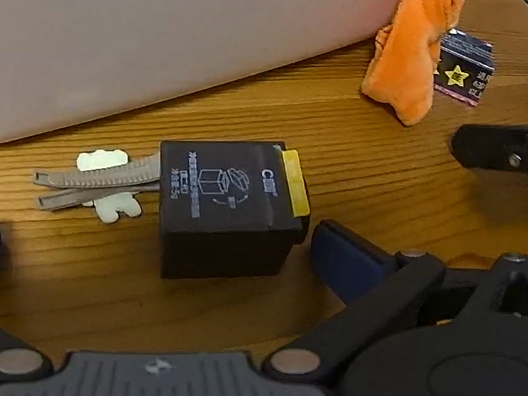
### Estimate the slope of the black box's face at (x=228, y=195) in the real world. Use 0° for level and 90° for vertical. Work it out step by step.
Normal (right, down, forward): [0.19, -0.51, -0.84]
Up: [0.19, -0.54, -0.82]
Result: 2 deg

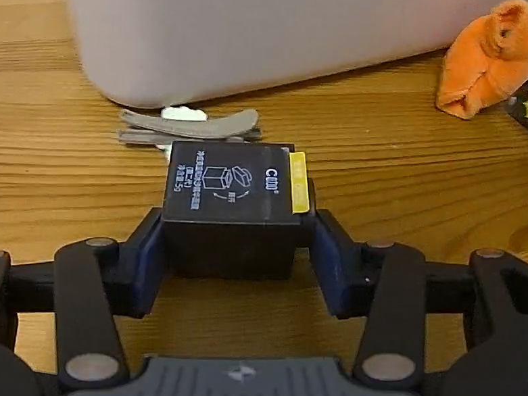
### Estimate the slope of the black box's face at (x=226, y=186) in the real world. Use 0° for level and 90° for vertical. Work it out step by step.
Normal (right, down, forward): [0.04, -0.61, -0.79]
Up: [0.10, -0.59, -0.80]
Result: 4 deg

